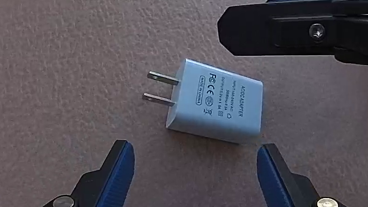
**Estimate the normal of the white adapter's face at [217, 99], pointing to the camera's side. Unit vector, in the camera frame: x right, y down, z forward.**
[0.26, -0.29, -0.92]

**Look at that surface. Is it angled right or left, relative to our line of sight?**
right

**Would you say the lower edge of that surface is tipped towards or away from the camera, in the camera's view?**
towards

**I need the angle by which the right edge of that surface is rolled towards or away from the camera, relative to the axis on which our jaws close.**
16 deg away

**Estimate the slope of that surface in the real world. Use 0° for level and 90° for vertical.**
1 deg

